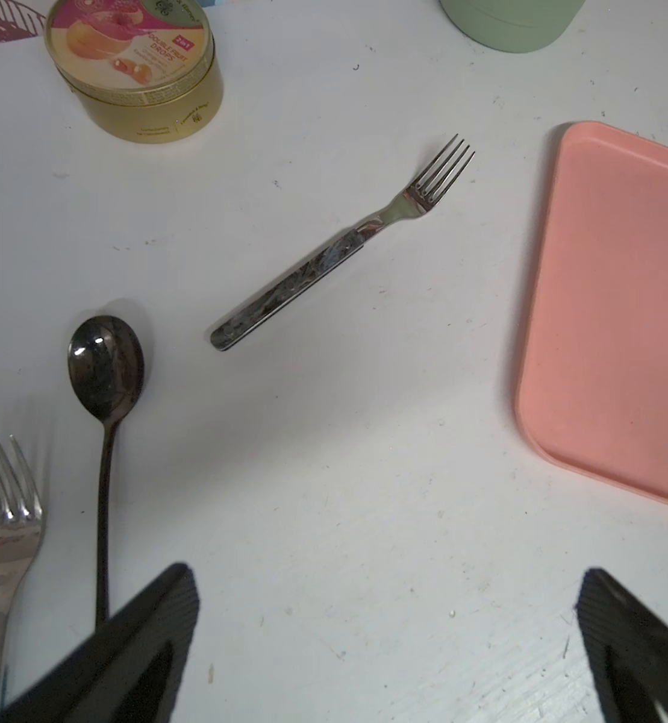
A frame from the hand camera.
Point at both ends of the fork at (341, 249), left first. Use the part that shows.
(211, 343) and (474, 154)

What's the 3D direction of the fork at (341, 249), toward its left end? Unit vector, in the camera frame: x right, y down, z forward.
(-0.76, 0.60, -0.25)

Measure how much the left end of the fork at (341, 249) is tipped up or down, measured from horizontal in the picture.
36 degrees down

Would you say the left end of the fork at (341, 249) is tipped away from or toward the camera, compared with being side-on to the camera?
toward the camera

